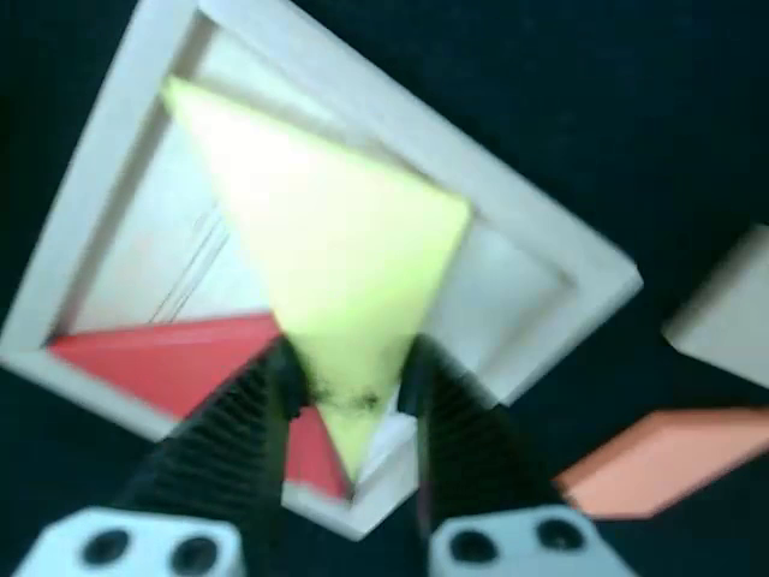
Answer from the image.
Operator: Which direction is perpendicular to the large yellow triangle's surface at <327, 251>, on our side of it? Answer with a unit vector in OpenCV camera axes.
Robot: [-0.03, 0.49, -0.87]
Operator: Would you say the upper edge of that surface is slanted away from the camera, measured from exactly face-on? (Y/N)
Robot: N
